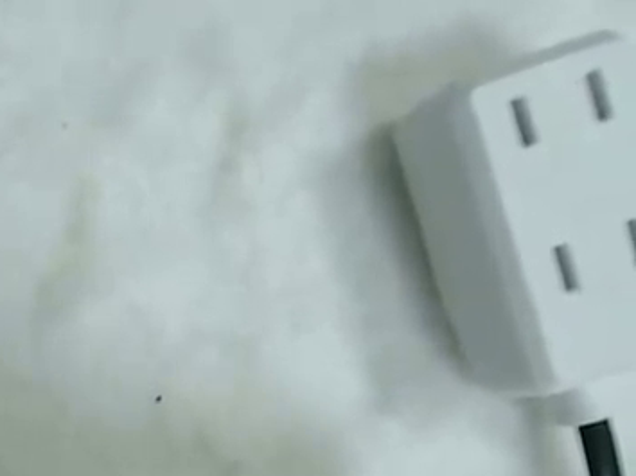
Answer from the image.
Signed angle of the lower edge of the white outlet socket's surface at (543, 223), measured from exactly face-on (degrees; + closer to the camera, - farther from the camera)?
7
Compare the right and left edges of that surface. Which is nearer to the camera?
the left edge
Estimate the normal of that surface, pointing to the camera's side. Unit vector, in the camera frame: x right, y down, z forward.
x=0.28, y=-0.11, z=-0.95
